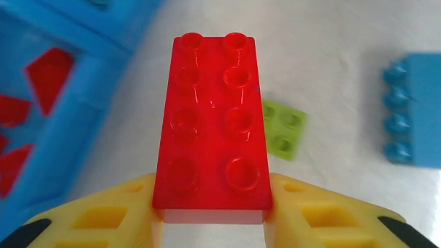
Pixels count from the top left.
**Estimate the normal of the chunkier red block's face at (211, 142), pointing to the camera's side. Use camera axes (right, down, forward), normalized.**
(0.01, -0.46, -0.89)

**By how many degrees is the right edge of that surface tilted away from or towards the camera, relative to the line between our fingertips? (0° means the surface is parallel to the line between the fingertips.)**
1 degree towards.

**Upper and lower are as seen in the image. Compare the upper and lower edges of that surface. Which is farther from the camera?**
Upper.

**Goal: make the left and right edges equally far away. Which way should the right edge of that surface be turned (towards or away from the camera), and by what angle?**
Turn it 1 degree away from the camera.

